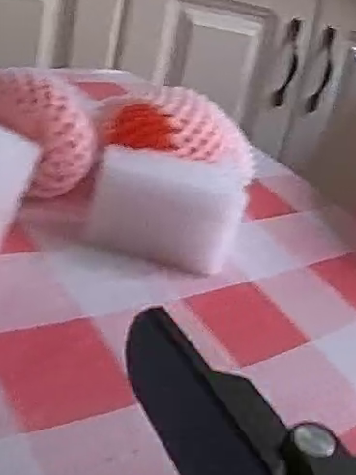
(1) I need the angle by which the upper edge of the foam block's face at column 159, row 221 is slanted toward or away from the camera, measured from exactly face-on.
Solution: 26 degrees toward the camera
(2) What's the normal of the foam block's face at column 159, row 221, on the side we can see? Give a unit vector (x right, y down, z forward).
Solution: (0.02, 0.47, -0.88)
